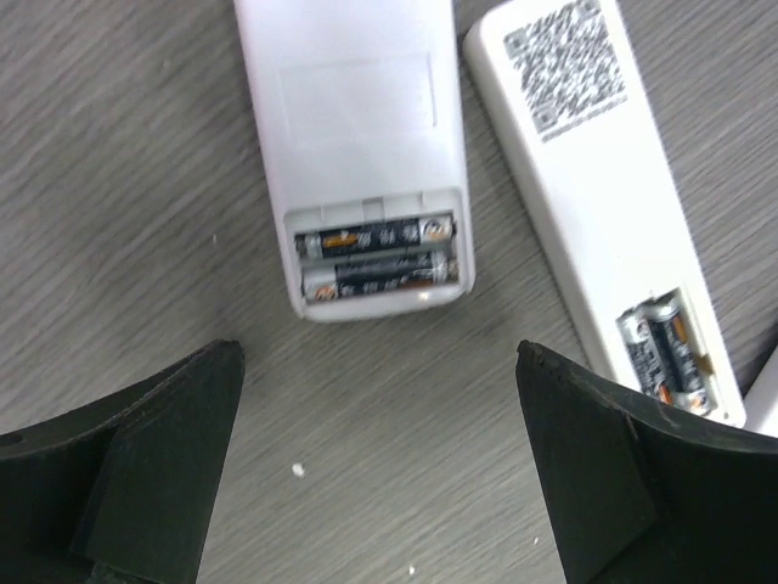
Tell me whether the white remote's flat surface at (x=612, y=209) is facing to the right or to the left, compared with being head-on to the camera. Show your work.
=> Normal (right, down, forward): [0.09, 0.29, -0.95]
Result: To the right.
